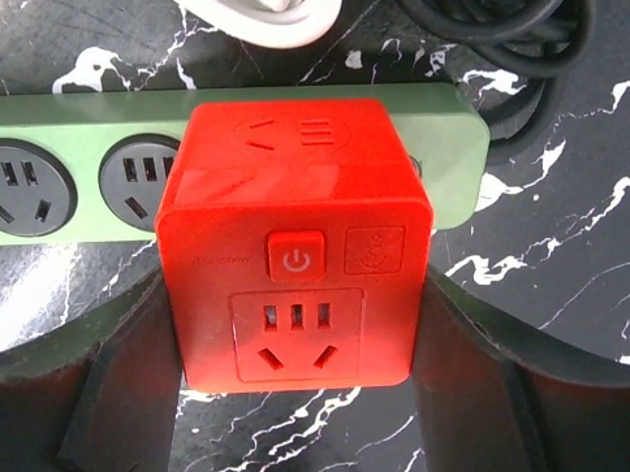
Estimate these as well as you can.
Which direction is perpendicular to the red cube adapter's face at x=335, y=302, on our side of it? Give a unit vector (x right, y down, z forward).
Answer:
(0.08, 0.56, -0.82)
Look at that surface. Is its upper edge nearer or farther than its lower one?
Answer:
Nearer
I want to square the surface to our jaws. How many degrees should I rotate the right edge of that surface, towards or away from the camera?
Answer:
Turn it towards the camera by 3 degrees
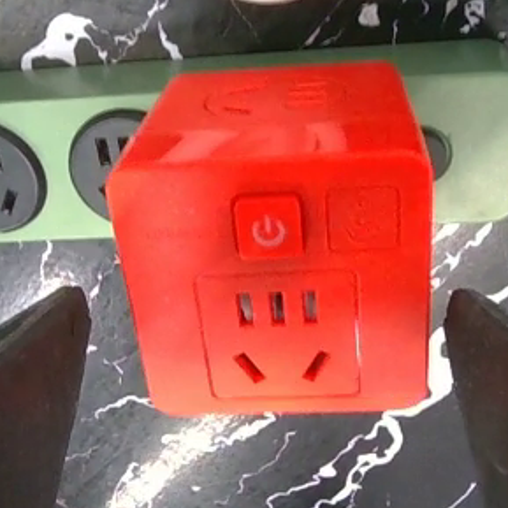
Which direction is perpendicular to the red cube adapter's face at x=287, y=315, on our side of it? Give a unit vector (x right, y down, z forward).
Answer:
(-0.10, 0.52, -0.85)
